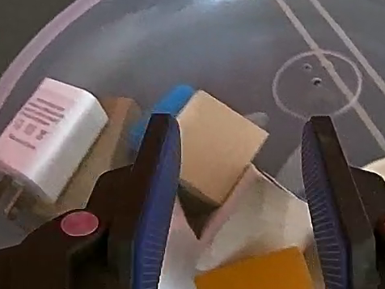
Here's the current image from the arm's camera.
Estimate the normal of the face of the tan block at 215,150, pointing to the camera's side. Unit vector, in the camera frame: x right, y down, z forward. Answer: x=0.05, y=-0.14, z=-0.99
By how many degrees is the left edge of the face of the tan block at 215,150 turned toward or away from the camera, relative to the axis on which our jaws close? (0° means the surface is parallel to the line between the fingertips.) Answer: 7° toward the camera
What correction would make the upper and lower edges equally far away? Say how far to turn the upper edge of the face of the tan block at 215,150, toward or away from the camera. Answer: Turn it 8° toward the camera
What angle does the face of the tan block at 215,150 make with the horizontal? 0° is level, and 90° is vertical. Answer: 30°
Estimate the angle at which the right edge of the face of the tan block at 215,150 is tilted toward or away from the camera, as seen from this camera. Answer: 5° away from the camera
